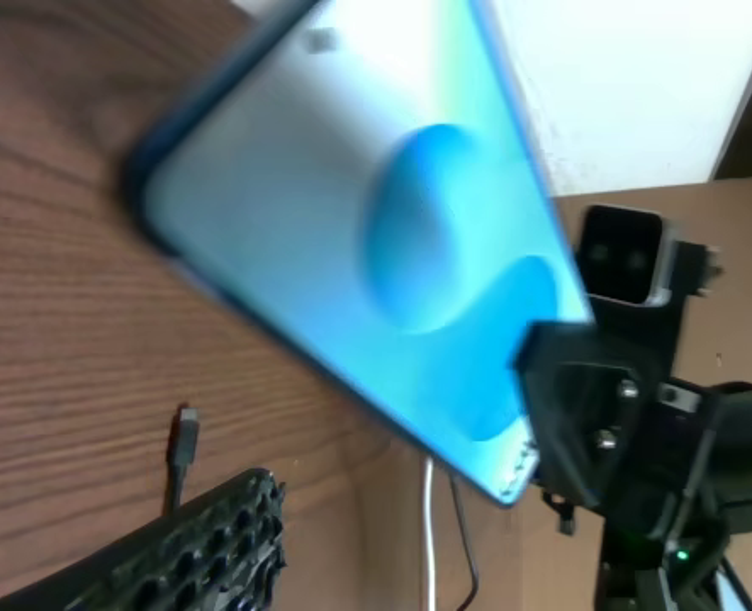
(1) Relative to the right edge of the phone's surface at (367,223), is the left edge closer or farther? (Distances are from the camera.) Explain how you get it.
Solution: Normal (right, down, forward): [0.68, 0.28, -0.68]
Result: closer
